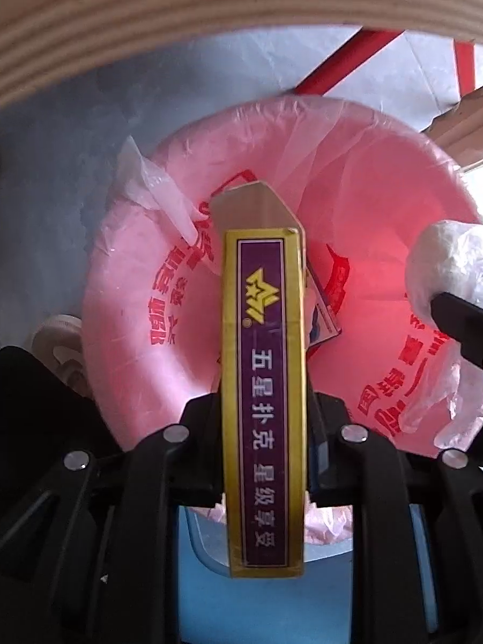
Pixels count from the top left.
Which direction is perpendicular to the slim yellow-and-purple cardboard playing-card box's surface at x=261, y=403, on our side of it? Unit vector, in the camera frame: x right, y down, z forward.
(-0.10, -0.13, -0.99)
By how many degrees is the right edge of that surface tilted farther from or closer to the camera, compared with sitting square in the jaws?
closer to the camera by 2°
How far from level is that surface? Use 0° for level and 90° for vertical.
15°
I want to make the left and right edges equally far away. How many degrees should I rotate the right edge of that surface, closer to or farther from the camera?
turn it farther from the camera by 2°
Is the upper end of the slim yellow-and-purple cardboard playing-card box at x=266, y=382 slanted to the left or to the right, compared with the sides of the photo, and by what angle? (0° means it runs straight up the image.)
to the left by 1°
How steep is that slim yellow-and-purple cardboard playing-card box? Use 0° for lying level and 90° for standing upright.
14°
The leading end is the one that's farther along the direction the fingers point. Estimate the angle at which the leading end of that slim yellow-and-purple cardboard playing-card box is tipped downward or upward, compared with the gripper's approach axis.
upward by 62°
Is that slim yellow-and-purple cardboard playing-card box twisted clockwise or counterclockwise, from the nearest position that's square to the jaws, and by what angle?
counterclockwise by 1°
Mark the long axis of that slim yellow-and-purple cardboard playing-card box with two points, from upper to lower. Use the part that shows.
x=264, y=184 and x=268, y=577
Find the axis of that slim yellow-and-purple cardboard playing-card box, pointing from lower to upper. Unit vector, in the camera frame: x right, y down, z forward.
(0.00, -0.99, 0.14)
